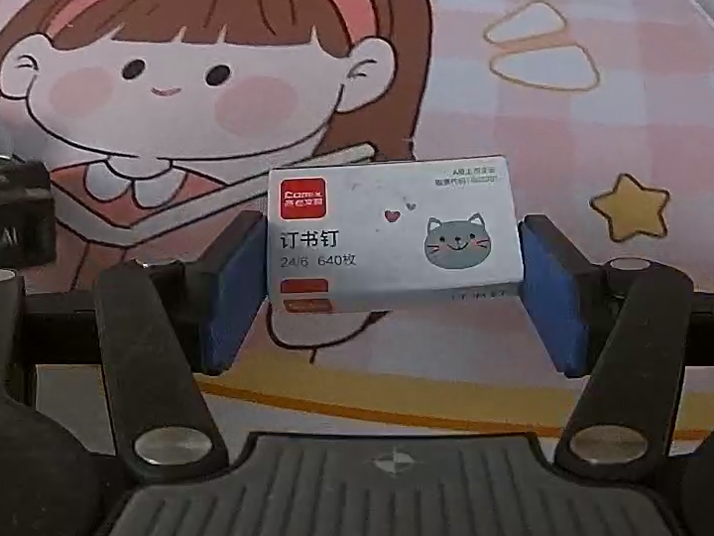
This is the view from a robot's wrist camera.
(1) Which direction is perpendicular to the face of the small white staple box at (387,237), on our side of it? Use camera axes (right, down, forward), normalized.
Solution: (-0.05, -0.31, -0.95)
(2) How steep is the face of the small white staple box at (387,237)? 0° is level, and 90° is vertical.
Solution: 11°.
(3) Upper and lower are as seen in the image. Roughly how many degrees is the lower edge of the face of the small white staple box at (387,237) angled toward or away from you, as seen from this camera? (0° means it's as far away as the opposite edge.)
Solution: Toward me by 21°.
